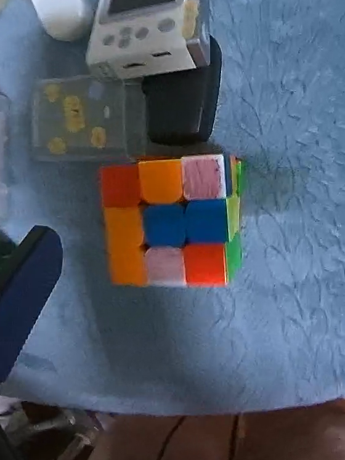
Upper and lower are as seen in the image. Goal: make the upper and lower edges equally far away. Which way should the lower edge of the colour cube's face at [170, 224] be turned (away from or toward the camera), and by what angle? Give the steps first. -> Normal (right, down, forward): x=-0.28, y=0.18, z=-0.94
Result: Turn it 10 degrees toward the camera.
